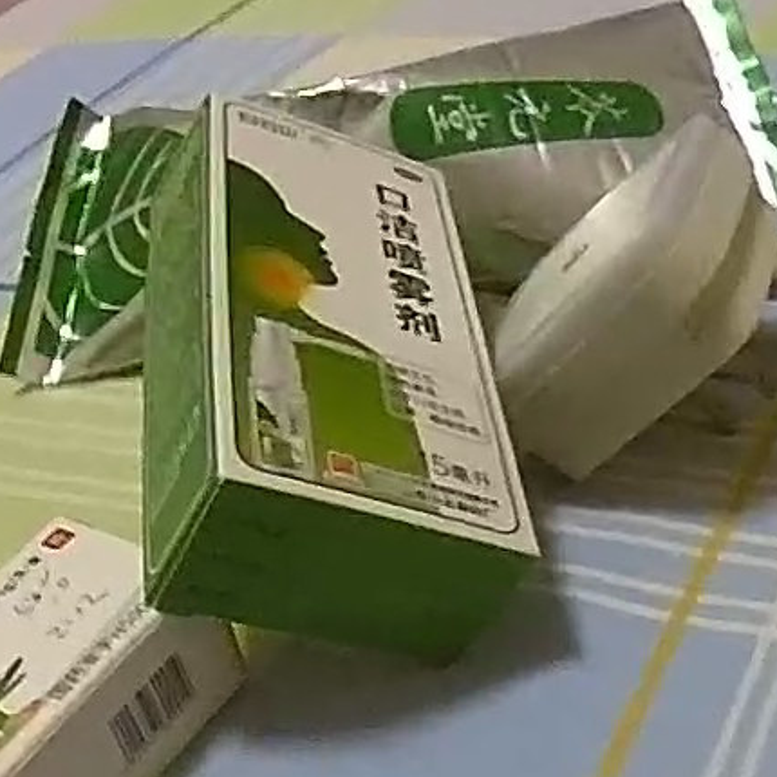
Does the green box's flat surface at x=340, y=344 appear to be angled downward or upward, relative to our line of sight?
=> Up
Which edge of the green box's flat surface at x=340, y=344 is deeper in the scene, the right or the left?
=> Right
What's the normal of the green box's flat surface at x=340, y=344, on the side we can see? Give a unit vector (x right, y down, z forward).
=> (0.44, -0.69, -0.57)
